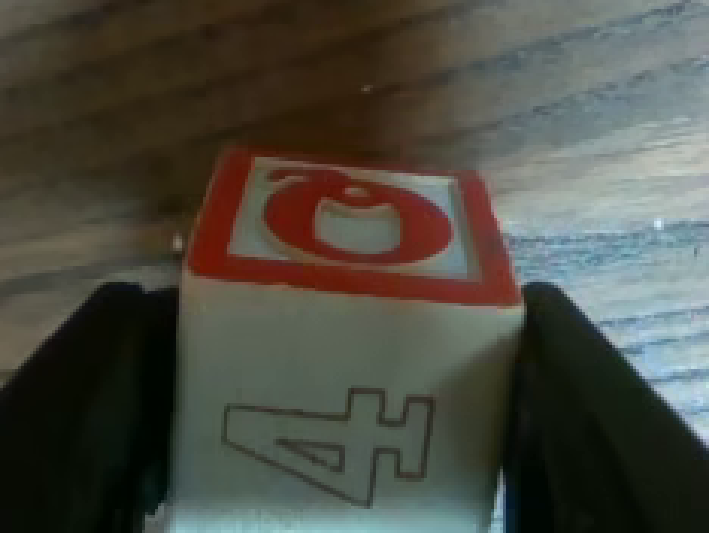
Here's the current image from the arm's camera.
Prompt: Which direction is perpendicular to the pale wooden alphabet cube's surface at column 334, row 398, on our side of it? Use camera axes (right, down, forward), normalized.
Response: x=0.05, y=0.35, z=-0.94

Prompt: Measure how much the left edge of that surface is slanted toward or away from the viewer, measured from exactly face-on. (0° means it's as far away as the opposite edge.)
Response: toward the viewer by 2°

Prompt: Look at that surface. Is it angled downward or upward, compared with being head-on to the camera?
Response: downward

